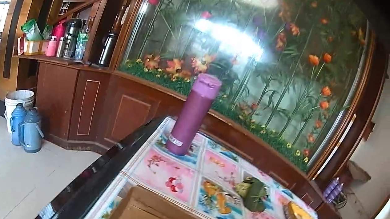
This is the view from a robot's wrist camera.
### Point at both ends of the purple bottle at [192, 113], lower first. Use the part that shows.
[173, 153] and [211, 74]

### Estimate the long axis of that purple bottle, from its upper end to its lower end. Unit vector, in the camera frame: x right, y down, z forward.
[-0.42, 0.88, 0.22]

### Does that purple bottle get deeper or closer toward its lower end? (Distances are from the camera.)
deeper

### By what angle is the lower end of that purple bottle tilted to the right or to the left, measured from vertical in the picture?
to the left by 26 degrees

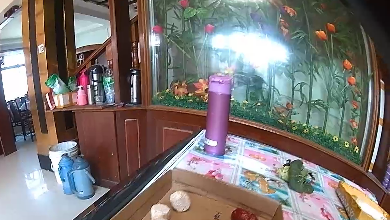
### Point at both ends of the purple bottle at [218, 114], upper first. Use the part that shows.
[220, 73] and [214, 155]

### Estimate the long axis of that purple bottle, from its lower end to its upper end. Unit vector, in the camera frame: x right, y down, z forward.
[0.07, -0.99, -0.14]

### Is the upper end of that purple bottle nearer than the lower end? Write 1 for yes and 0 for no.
1

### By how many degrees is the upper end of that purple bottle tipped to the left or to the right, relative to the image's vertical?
to the right by 4 degrees

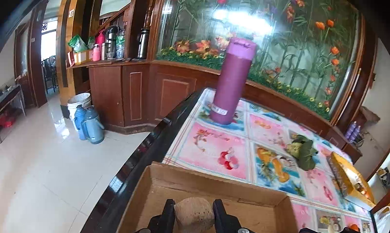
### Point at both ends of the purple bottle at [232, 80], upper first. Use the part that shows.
[245, 39] and [217, 122]

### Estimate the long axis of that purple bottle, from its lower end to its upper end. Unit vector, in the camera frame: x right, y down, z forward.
[0.20, -0.86, -0.46]

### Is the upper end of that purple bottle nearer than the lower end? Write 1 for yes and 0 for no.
1

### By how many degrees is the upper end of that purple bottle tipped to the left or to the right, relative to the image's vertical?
to the right by 18 degrees

